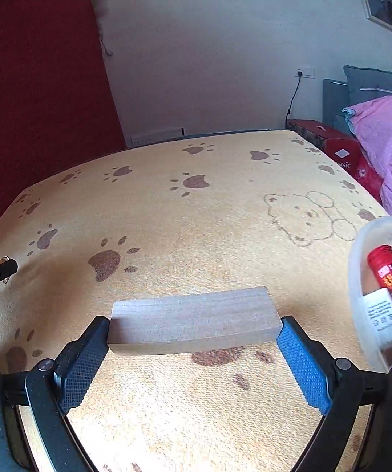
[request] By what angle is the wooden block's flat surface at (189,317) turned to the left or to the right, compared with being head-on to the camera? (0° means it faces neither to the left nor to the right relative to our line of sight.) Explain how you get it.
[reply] Normal (right, down, forward): [-0.07, -0.75, -0.65]
Result: left by 6°
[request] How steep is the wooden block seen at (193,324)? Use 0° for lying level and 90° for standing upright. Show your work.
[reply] Ends: right (280,313); left (106,327)
Axis, left to right (right, down, forward): [1.00, -0.09, 0.01]
Up: [-0.13, -0.73, -0.67]
Result: 4°
